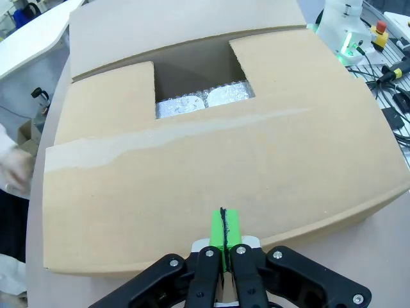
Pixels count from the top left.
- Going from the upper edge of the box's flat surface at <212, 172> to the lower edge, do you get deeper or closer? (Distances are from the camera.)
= closer
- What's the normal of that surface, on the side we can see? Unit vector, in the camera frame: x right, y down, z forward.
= [-0.09, -0.41, -0.91]
